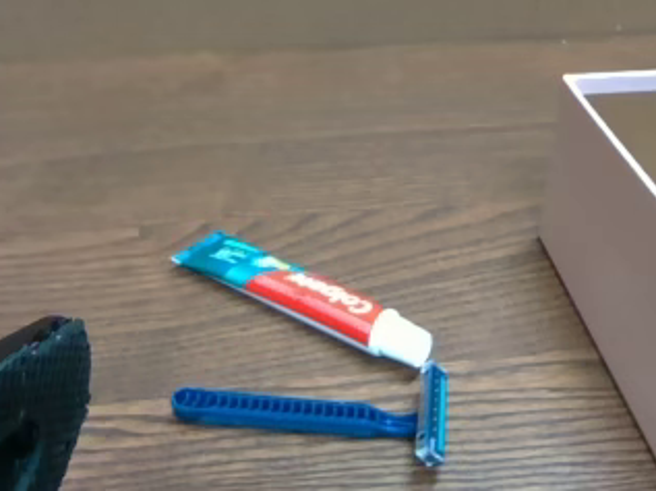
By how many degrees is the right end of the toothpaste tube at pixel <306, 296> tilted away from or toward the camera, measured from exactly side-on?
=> toward by 34 degrees
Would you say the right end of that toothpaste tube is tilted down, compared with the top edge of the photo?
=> yes
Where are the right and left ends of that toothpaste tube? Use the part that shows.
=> <429, 354> and <183, 237>
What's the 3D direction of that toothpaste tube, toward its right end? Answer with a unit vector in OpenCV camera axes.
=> x=0.78, y=0.33, z=-0.54
